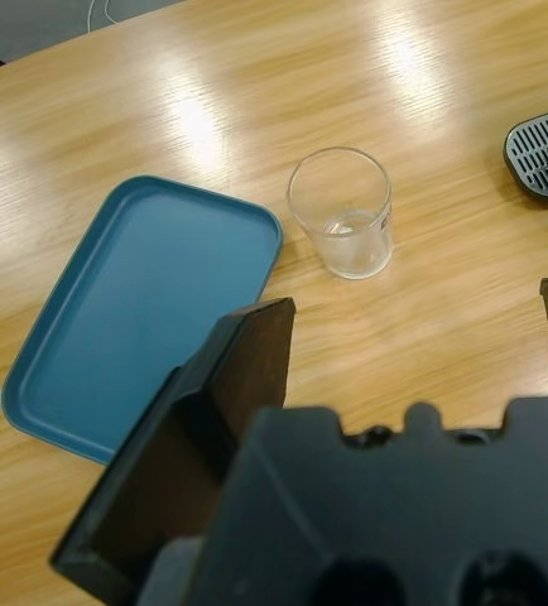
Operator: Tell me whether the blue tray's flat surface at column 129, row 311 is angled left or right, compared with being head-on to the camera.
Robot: Left.
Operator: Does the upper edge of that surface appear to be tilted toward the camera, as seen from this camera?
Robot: Nope.
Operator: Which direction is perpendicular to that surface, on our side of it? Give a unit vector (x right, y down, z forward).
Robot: (-0.32, -0.32, -0.89)
